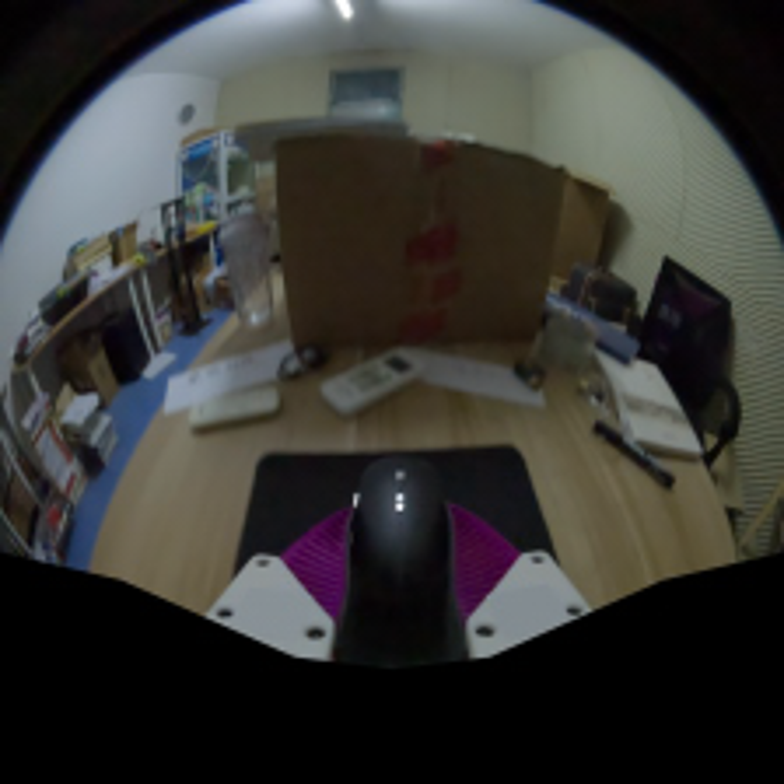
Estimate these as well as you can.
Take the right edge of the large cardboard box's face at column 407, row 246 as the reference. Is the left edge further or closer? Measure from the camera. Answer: closer
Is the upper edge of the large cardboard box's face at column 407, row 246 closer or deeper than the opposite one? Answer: closer
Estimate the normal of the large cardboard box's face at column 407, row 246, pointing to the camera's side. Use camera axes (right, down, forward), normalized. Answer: [0.16, 0.62, -0.77]
